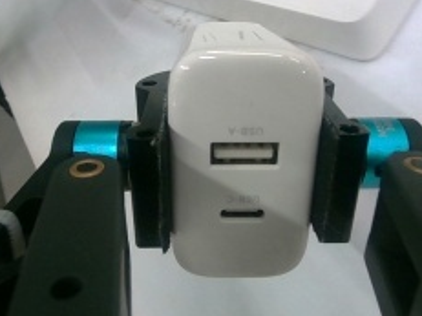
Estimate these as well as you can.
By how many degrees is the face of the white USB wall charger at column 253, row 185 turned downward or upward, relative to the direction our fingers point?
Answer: Down by 1°
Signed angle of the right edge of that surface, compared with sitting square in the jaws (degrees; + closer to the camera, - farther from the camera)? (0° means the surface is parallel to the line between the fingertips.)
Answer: 1
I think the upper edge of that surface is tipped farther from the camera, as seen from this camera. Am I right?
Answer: No
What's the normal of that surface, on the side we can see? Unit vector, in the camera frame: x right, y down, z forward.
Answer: x=0.02, y=0.40, z=-0.92
